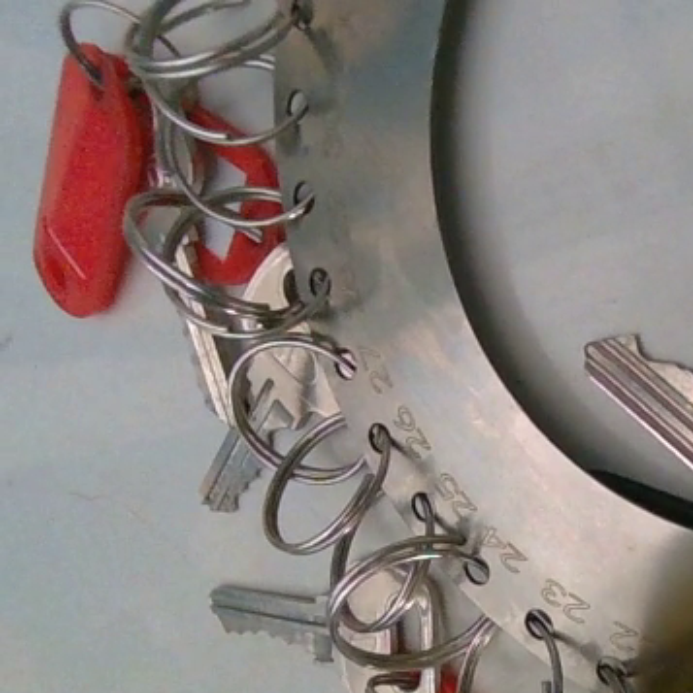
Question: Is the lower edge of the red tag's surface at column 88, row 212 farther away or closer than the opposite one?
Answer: Farther away

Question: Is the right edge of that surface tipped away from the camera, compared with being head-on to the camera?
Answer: No

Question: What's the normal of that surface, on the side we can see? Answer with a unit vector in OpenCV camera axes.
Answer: x=-0.68, y=0.23, z=-0.70

